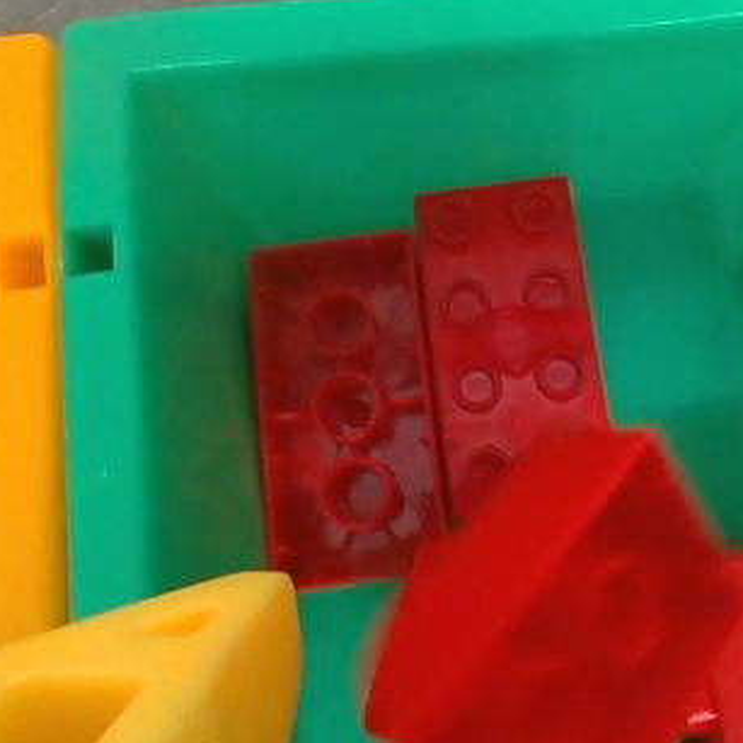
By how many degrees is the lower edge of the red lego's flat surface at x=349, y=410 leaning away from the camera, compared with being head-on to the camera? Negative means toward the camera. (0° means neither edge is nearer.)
-4
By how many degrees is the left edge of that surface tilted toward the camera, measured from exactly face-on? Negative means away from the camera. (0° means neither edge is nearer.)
-2
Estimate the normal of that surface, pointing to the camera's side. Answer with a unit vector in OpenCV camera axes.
x=-0.02, y=-0.11, z=-0.99
